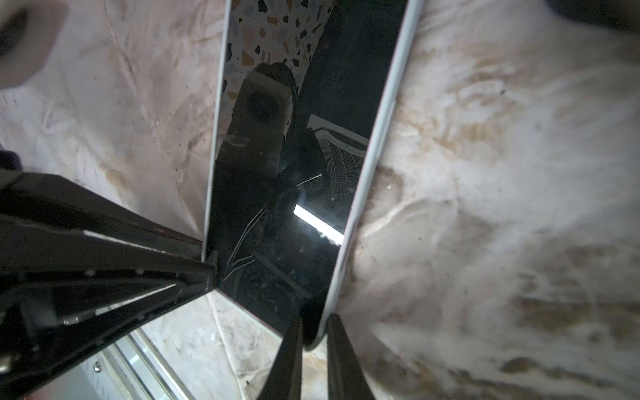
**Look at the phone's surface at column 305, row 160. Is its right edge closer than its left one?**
Yes

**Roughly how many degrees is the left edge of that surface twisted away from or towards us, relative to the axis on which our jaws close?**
Away from us by 26°

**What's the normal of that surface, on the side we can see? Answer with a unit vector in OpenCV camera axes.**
x=-0.41, y=0.10, z=-0.90

